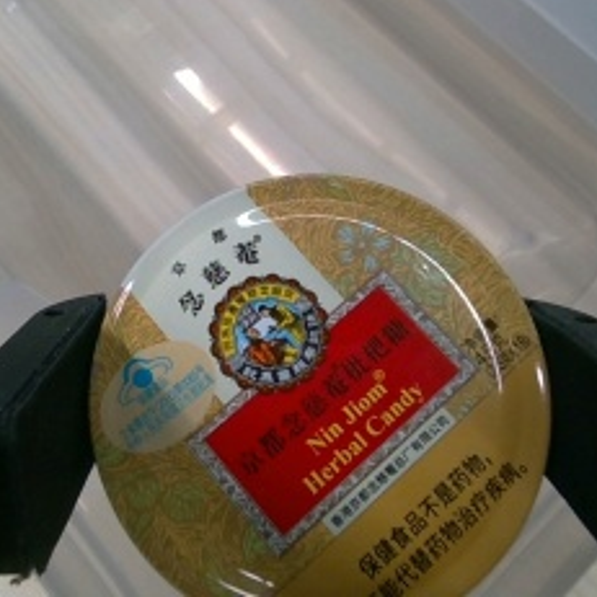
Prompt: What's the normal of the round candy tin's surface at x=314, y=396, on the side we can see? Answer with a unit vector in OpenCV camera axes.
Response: [0.06, -0.20, -0.98]

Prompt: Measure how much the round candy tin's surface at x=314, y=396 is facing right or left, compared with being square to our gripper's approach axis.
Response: left by 2 degrees

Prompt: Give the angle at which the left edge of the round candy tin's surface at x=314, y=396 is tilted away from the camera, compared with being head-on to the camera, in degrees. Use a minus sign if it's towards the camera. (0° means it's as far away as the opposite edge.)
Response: -5

